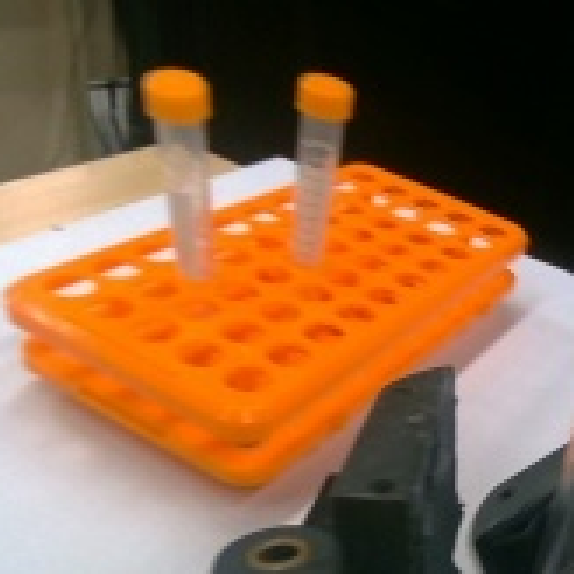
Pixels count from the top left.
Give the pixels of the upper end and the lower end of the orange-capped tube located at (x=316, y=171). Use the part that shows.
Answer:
(x=328, y=75) and (x=305, y=262)
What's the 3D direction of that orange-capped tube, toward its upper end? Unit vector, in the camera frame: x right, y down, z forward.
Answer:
x=0.11, y=-0.83, z=-0.54
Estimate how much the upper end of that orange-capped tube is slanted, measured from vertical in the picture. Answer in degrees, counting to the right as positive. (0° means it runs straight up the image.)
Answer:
7
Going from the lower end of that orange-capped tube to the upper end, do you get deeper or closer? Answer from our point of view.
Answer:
closer
